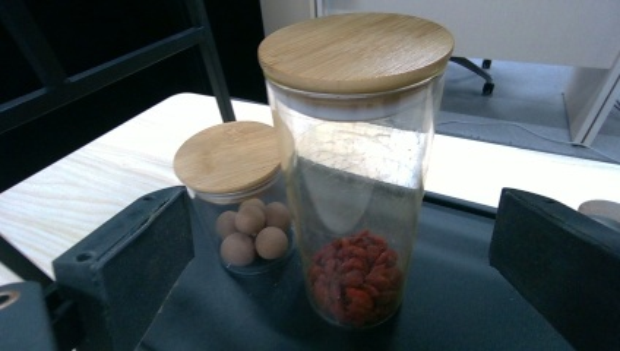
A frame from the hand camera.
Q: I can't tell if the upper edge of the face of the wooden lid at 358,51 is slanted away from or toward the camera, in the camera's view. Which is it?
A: away from the camera
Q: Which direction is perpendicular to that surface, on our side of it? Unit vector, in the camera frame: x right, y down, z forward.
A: [-0.08, -0.74, -0.67]
